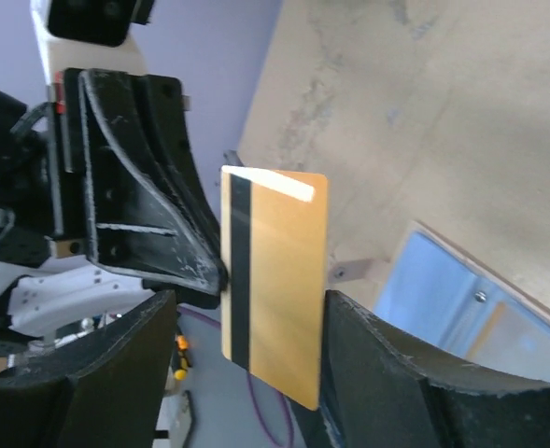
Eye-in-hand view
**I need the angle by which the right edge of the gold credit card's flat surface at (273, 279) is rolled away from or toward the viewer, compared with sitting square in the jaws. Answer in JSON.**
{"direction": "toward", "degrees": 44}

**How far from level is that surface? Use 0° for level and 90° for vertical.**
27 degrees

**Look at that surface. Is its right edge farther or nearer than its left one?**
Nearer

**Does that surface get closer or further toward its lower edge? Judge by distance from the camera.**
Further

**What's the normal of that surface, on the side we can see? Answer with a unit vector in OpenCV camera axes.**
(-0.65, 0.14, -0.74)

